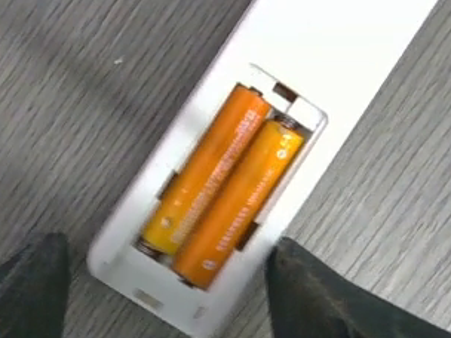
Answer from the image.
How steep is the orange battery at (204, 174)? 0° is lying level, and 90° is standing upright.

8 deg

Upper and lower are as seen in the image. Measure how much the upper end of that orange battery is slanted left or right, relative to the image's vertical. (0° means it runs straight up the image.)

right by 34 deg

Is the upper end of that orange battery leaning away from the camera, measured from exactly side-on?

no

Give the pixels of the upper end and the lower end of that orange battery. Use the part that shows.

(258, 93) and (150, 254)

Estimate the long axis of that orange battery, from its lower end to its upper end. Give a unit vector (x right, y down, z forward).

x=0.55, y=-0.82, z=-0.13

